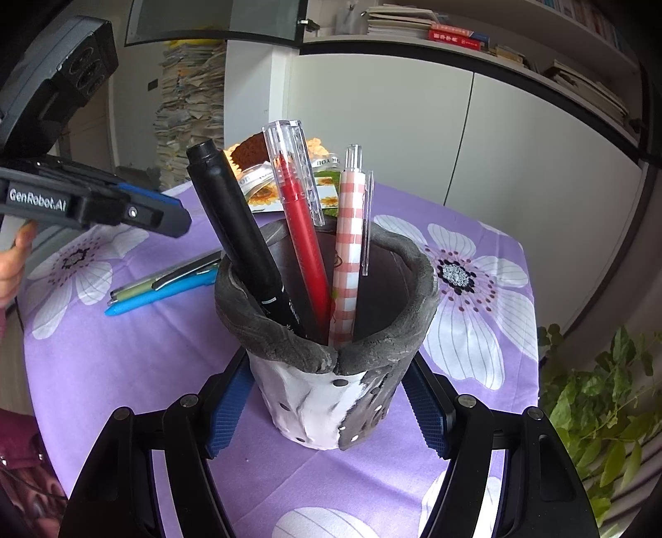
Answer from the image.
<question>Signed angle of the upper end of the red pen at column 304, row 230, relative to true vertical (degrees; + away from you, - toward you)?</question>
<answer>23</answer>
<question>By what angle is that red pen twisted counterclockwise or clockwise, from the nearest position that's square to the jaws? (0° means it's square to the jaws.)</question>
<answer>11 deg CCW.</answer>
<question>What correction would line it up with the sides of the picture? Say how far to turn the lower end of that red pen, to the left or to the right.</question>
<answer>Turn it 12 deg left.</answer>
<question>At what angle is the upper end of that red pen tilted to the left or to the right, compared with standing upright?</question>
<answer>15 deg left.</answer>
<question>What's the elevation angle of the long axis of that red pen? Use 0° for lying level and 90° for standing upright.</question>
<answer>63 deg.</answer>
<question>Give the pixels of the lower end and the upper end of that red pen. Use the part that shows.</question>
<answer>column 328, row 342 and column 282, row 119</answer>
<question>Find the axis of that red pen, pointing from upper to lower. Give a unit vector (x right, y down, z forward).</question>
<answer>x=0.18, y=0.95, z=0.26</answer>
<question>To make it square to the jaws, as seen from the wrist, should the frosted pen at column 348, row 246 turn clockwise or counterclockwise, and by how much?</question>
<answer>Turn it 3 deg CCW.</answer>
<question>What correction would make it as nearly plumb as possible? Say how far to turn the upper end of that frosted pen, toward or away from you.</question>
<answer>Turn it 25 deg toward me.</answer>
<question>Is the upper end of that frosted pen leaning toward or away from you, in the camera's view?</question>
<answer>Toward.</answer>
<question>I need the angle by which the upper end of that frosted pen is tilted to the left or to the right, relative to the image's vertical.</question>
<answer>4 deg right.</answer>
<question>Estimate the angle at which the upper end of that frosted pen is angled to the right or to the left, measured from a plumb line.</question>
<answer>5 deg left.</answer>
